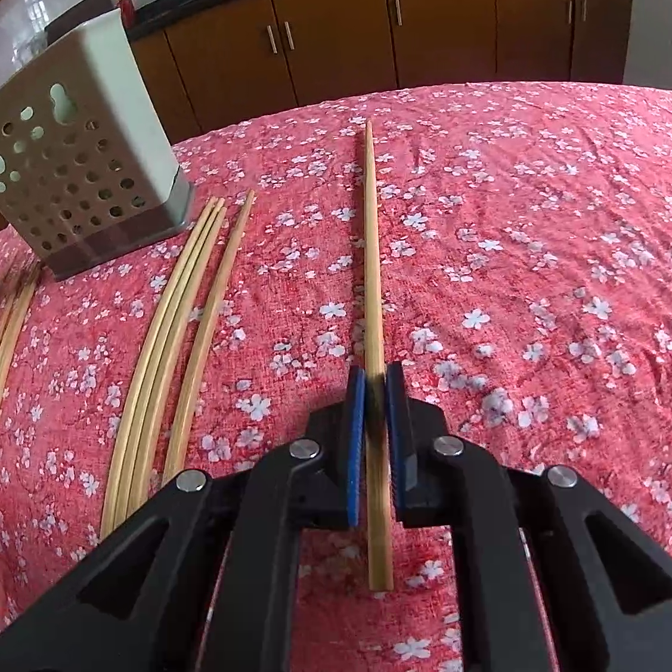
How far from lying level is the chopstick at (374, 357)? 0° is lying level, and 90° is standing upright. 0°
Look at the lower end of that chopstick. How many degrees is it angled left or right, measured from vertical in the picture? 1° right
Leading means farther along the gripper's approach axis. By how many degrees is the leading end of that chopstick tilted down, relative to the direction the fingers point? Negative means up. -36
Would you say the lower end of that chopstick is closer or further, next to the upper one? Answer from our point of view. closer
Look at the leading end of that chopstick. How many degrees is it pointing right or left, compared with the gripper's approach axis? 2° left
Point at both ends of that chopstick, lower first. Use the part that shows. (380, 591) and (369, 120)
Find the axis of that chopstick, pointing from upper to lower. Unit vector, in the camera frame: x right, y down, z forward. (-0.04, 0.85, -0.52)
